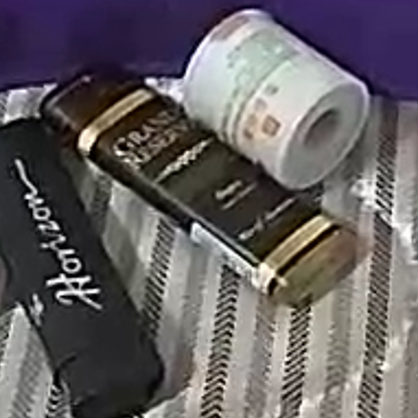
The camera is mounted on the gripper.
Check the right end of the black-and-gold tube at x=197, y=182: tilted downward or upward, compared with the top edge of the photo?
Down.
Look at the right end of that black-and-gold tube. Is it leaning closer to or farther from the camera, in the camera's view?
Closer.
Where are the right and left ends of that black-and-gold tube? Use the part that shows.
x=339, y=282 and x=56, y=81
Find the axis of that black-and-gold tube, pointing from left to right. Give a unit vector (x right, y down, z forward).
(0.72, 0.52, -0.46)
